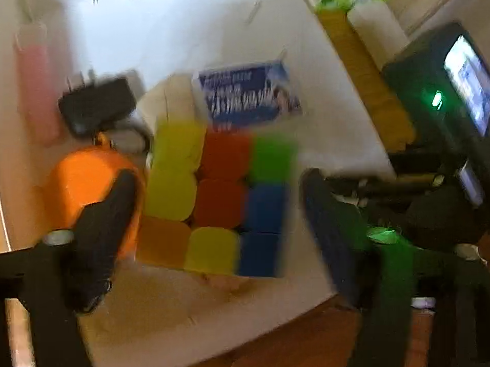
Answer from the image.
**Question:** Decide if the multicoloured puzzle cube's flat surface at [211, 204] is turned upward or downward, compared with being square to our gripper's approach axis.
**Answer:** Up.

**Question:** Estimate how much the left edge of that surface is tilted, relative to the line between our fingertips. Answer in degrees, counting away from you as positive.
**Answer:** -4

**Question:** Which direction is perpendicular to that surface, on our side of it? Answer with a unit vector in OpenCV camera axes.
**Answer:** x=0.17, y=-0.05, z=-0.98

